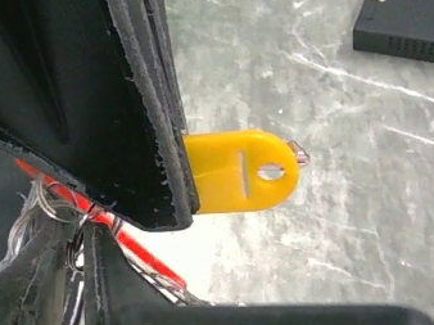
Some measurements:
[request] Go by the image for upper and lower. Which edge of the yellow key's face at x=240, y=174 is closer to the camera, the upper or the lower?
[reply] The upper edge
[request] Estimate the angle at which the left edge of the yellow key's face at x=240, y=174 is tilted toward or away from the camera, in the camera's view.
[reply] 4° toward the camera
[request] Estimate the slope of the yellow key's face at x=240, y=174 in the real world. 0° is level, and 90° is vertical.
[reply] 54°
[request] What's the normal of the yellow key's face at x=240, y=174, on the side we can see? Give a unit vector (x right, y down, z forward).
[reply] [0.03, 0.51, -0.86]
